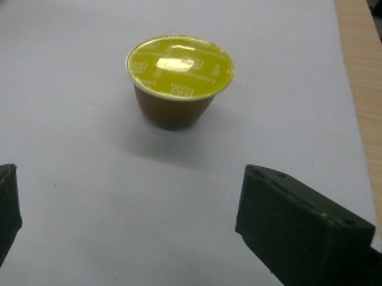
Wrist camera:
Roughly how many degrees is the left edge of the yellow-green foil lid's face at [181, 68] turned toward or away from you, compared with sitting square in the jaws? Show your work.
Normal (right, down, forward): x=0.19, y=-0.61, z=-0.77
Line between the fingertips: x=0.95, y=0.01, z=0.30
Result: 4° away
